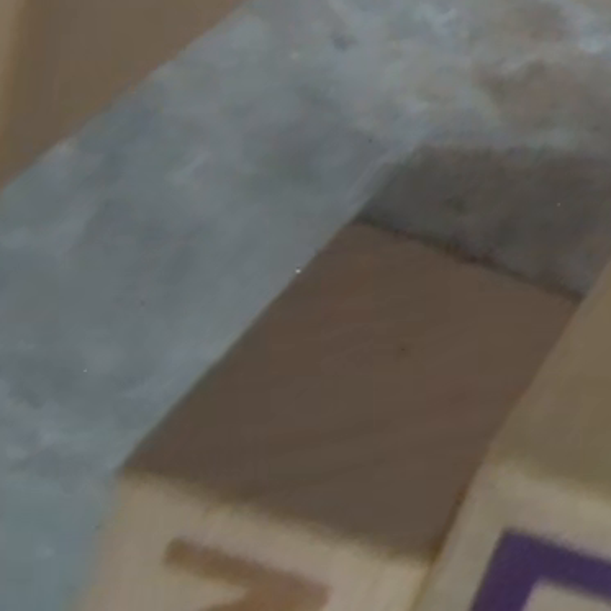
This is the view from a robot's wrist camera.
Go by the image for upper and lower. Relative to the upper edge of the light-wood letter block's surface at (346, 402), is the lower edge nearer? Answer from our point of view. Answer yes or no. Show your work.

Normal (right, down, forward): [0.05, -0.60, -0.80]
Result: Yes.

